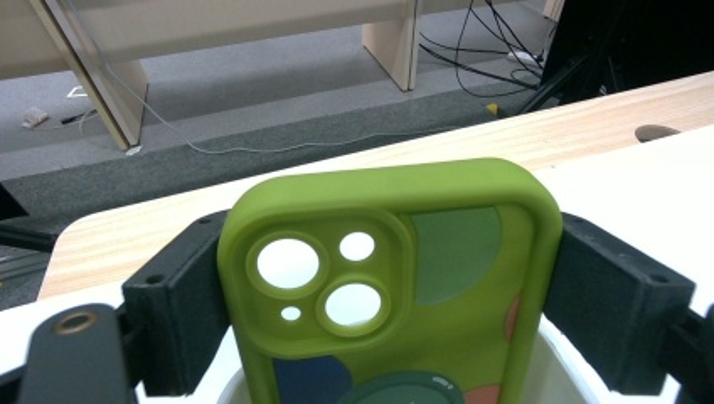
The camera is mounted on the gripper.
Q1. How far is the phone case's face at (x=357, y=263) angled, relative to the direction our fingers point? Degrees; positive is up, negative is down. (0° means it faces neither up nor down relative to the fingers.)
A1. -5

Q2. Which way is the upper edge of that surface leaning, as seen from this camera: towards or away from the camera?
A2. Towards the camera

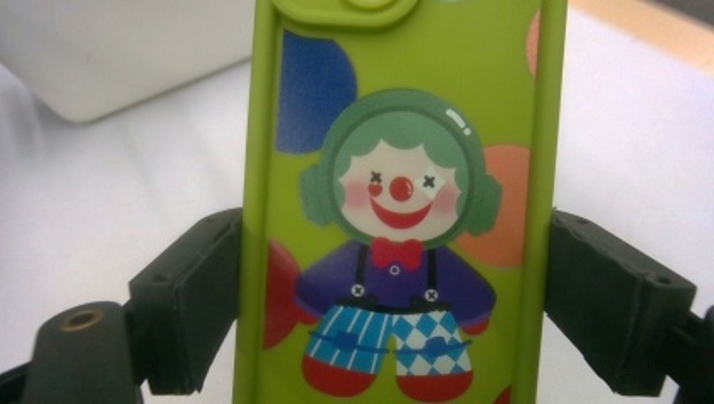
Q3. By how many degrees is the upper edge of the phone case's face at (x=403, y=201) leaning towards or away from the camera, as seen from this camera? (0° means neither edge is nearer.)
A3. 1 degree towards the camera

